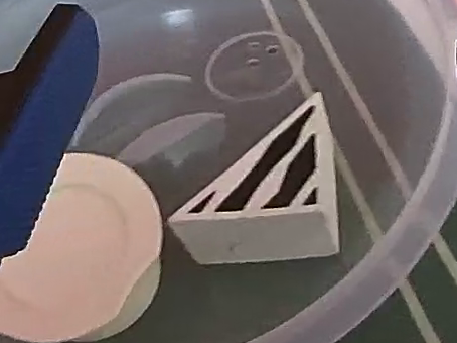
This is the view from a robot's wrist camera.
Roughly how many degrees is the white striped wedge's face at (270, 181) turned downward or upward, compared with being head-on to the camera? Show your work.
Normal (right, down, forward): [-0.26, -0.56, -0.78]
Result: up by 34°
